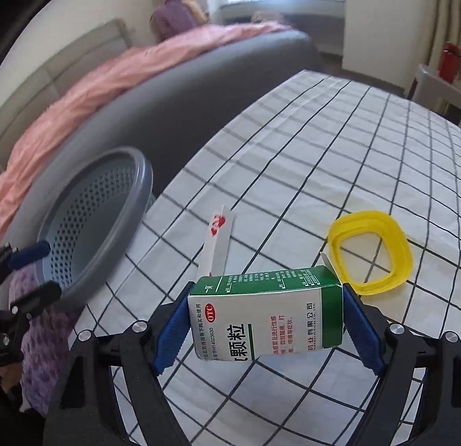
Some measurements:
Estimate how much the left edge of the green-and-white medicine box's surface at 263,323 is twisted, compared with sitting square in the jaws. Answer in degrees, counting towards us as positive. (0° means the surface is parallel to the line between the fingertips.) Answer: 1
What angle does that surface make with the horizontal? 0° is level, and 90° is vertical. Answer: 23 deg
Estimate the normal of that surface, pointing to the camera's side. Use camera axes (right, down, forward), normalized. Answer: [-0.16, -0.16, -0.97]
